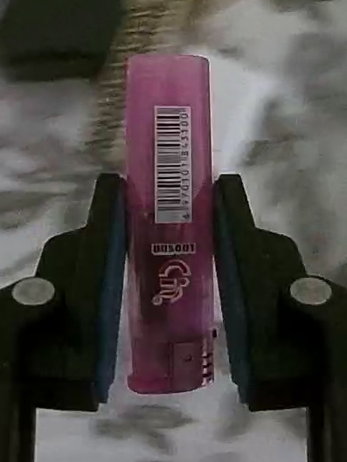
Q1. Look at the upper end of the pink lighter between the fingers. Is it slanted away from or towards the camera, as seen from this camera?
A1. towards

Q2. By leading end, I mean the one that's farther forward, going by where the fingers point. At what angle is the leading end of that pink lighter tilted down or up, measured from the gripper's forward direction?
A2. 66° up

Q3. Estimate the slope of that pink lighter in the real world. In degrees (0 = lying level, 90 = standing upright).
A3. 12°

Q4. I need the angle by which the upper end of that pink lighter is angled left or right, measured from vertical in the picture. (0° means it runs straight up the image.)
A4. 1° left

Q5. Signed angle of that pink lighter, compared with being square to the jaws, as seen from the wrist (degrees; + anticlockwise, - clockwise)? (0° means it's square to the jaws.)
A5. 1

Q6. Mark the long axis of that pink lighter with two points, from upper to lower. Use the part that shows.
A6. [165, 55] and [169, 393]

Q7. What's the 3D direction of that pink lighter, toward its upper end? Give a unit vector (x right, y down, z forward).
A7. (-0.01, -0.98, -0.19)

